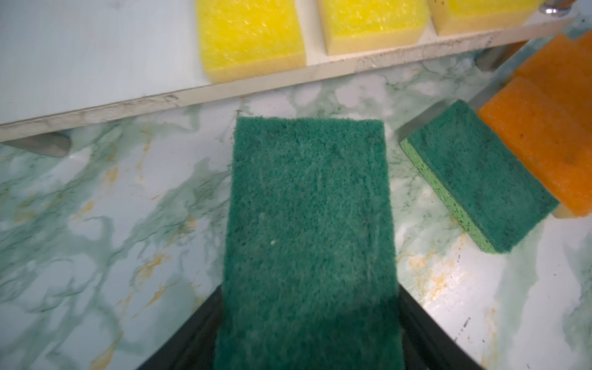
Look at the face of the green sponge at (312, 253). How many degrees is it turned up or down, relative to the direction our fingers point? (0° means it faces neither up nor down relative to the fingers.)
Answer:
up by 40 degrees
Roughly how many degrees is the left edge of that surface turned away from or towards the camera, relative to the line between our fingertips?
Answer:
0 degrees
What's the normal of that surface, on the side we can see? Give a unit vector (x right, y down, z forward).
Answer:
[-0.04, -0.17, -0.98]
